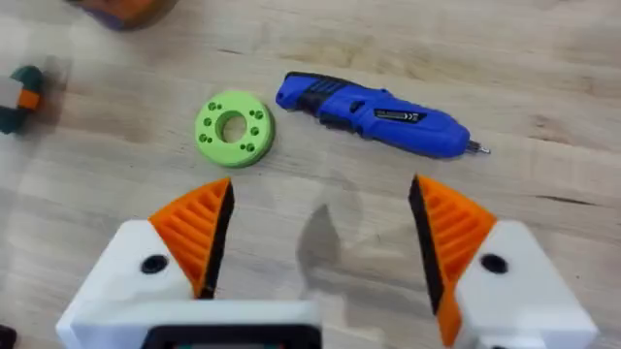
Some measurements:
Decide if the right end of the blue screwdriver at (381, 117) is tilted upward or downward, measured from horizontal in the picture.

downward

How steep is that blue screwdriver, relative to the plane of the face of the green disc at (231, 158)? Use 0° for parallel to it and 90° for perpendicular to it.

2 degrees

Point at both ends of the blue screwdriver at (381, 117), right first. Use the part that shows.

(489, 154) and (280, 83)

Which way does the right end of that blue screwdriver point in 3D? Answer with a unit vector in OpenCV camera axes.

[0.90, 0.36, -0.24]

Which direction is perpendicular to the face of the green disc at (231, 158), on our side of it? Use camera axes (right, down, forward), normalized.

[-0.15, -0.17, -0.97]

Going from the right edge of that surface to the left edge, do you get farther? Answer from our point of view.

yes

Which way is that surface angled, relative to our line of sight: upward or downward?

upward

